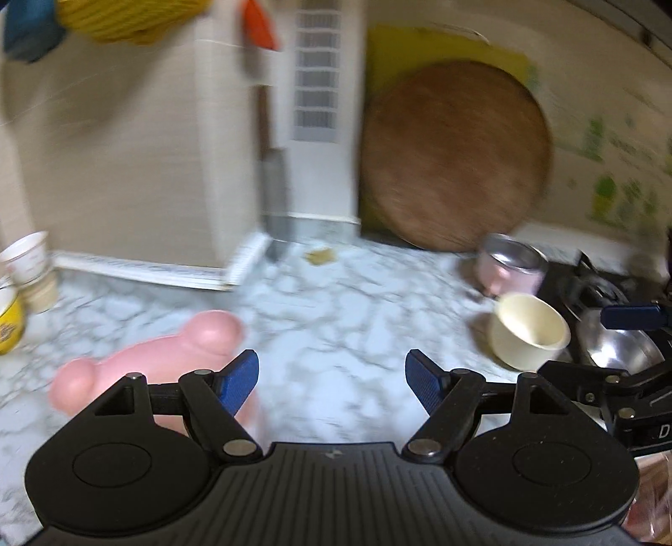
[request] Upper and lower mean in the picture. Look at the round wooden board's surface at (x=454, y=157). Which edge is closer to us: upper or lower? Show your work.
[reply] Normal (right, down, forward): x=-0.03, y=0.58, z=-0.81
Result: the upper edge
